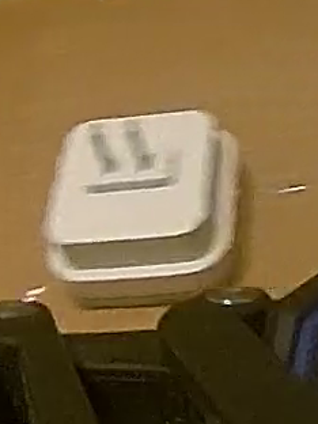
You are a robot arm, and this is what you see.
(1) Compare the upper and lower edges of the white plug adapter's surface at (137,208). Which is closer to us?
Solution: The lower edge.
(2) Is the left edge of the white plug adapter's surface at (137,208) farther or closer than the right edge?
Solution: Farther.
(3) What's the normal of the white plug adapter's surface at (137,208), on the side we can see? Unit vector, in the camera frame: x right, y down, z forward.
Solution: x=-0.28, y=-0.61, z=-0.74
